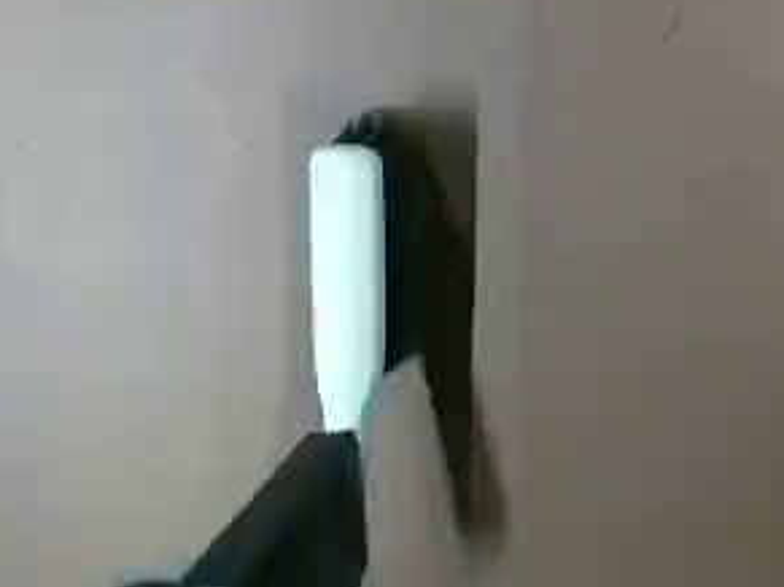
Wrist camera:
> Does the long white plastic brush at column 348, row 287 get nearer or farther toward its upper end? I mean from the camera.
Nearer.
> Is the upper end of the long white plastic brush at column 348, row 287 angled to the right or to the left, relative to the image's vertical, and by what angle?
1° to the left.
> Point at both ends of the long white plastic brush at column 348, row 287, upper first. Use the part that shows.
column 345, row 146 and column 352, row 435
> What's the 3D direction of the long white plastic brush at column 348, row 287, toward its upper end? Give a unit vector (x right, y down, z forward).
(-0.04, -0.95, -0.31)
